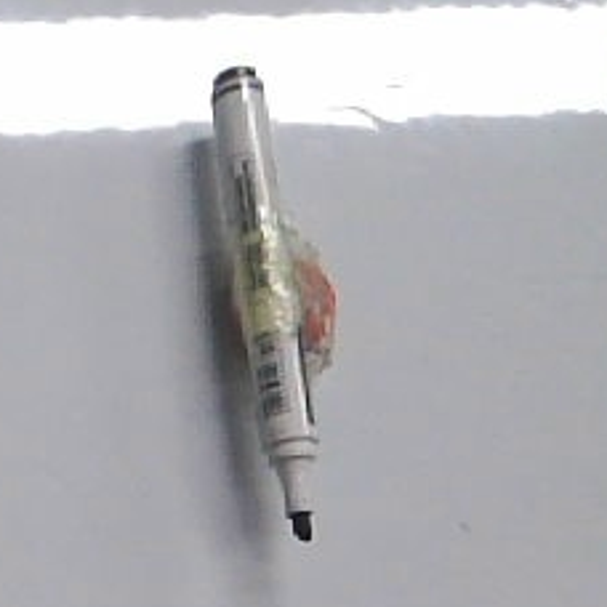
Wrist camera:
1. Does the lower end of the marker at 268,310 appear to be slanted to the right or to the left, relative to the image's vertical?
Right
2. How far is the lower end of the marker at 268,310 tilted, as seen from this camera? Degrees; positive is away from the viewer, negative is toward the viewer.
-24
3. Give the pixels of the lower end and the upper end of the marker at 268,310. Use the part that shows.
305,539 and 230,68
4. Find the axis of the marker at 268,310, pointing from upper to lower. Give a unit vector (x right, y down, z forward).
(0.17, 0.90, -0.40)
